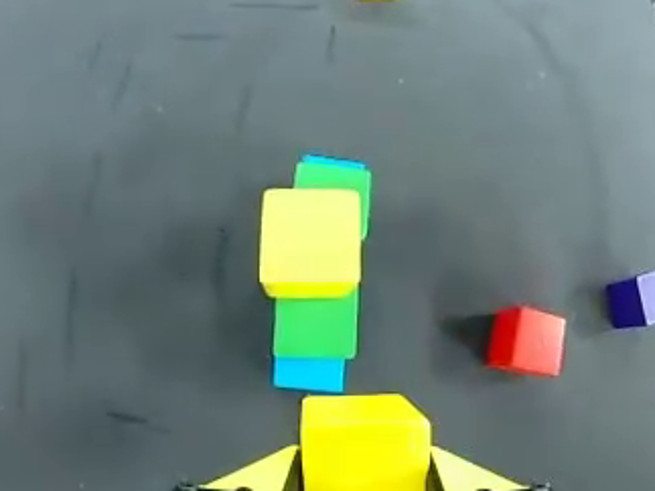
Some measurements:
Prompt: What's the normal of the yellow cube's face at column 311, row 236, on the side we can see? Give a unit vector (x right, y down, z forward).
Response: x=0.05, y=-0.28, z=-0.96

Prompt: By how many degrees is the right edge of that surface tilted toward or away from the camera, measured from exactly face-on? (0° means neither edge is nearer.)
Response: 1° away

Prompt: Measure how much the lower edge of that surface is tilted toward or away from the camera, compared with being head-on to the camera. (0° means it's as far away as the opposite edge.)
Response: 18° toward

